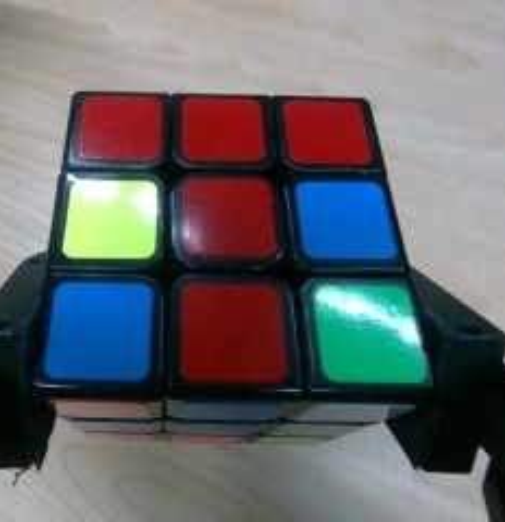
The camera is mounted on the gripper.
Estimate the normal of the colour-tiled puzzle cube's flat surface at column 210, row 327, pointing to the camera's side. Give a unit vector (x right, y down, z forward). (0.15, -0.45, -0.88)
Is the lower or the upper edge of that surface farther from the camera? upper
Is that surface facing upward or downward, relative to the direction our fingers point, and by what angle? 45 deg up
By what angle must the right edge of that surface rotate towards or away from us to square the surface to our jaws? turn it 1 deg away from us
